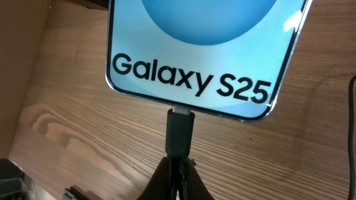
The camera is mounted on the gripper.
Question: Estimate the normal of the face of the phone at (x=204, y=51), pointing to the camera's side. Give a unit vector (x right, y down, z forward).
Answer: x=-0.16, y=0.23, z=-0.96

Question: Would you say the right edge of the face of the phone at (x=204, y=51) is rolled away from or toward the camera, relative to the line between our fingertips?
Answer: Toward.

